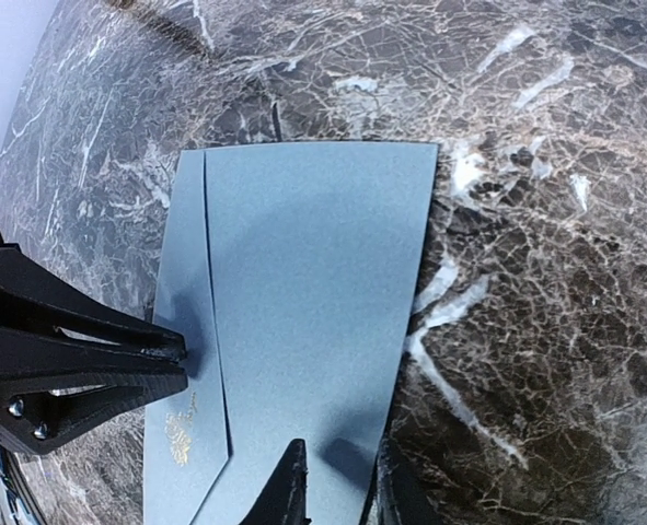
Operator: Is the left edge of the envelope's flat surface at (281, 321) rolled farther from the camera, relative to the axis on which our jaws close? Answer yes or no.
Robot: yes
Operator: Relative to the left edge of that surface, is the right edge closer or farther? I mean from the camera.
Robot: closer
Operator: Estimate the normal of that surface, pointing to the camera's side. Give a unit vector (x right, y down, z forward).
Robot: (-0.51, -0.11, -0.85)
